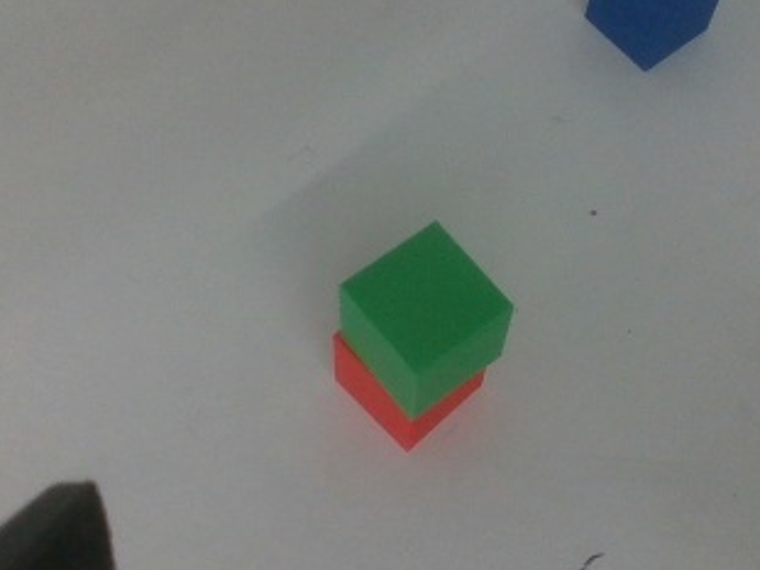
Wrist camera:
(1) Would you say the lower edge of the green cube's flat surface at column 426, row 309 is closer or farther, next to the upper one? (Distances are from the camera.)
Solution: Closer
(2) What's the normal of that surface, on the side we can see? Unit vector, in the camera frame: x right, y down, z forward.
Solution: (-0.03, -0.40, -0.91)
